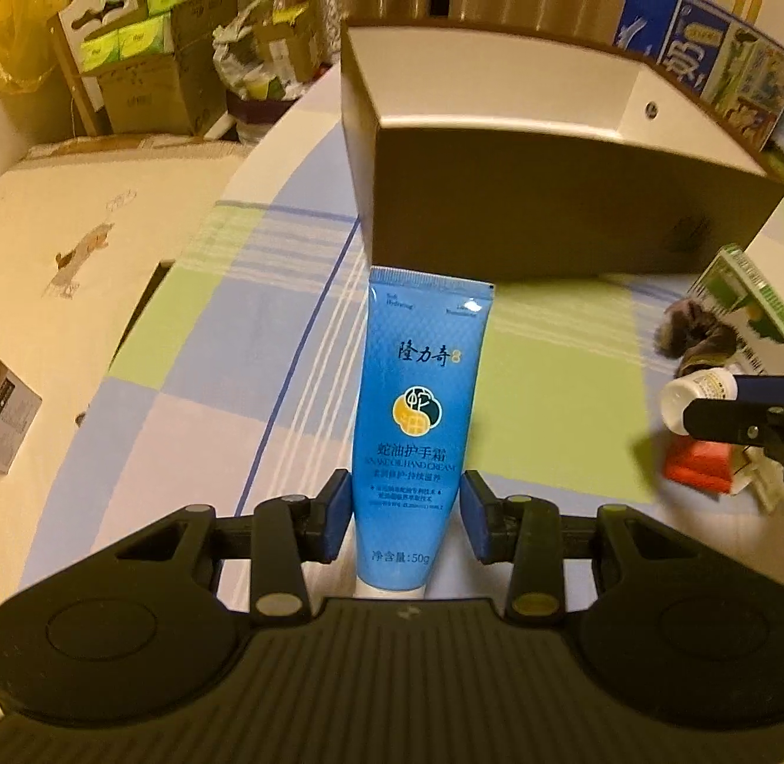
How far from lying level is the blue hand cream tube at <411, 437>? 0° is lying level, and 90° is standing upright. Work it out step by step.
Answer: Ends: lower <389, 599>; upper <432, 272>
Axis, upper to lower (right, down, forward): (-0.13, 0.99, 0.01)
Up: (0.05, -0.51, -0.86)
Result: 31°
